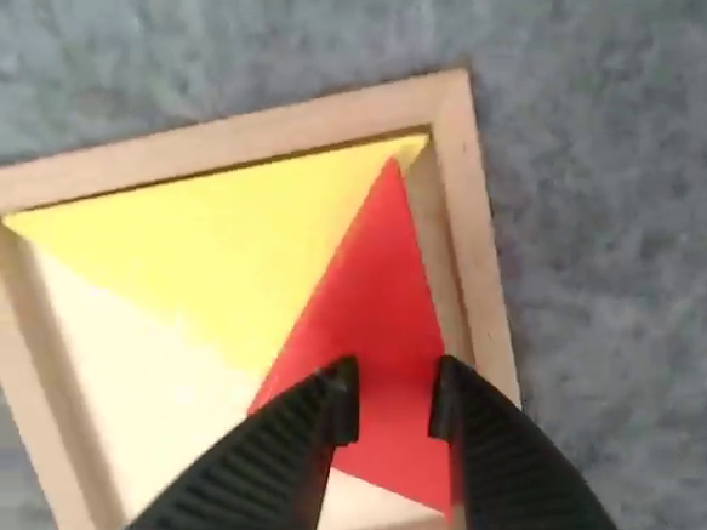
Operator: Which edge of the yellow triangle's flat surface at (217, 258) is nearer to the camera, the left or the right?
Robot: The right edge.
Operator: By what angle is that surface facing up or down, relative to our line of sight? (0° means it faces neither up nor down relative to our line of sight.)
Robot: 13 degrees down.
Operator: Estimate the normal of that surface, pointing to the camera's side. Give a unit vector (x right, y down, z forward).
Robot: (-0.09, 0.22, -0.97)
